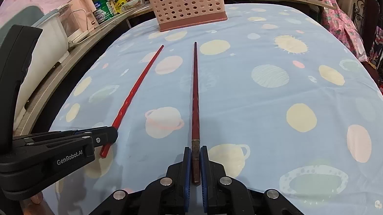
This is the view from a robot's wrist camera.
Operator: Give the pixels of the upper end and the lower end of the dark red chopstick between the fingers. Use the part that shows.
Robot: column 195, row 42 and column 196, row 185
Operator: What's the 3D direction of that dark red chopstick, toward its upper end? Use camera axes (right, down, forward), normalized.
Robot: (0.01, -0.74, 0.67)
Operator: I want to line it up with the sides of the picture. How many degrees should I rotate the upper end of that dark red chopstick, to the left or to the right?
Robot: 0°
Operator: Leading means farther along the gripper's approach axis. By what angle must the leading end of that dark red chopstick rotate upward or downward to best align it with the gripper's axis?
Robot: Turn it down by 36°
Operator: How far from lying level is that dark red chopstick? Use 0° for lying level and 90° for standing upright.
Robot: 2°
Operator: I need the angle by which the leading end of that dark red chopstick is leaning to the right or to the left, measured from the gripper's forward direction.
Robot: Left by 1°
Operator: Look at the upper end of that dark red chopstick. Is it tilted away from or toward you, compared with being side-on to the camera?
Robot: Away
